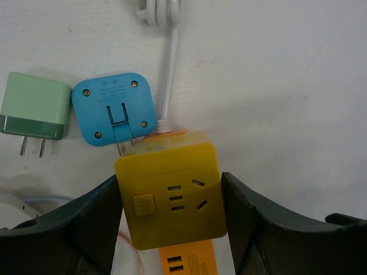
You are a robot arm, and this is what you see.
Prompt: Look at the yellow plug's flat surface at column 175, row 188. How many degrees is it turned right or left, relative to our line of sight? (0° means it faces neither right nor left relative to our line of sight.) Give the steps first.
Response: Normal (right, down, forward): [0.04, 0.10, -0.99]
Result: 0 deg

